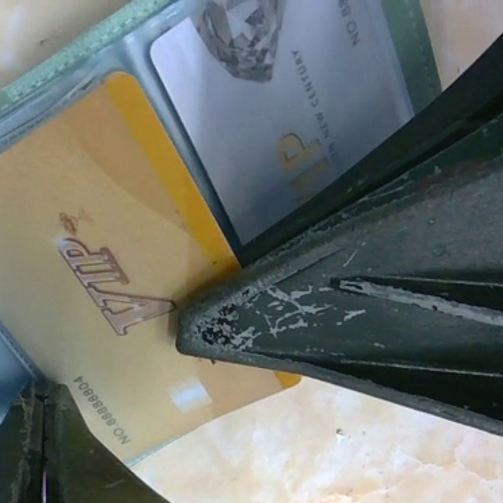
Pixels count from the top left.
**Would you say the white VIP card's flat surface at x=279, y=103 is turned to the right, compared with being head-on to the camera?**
Yes.

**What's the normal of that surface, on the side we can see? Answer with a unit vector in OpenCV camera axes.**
[0.57, 0.06, -0.82]

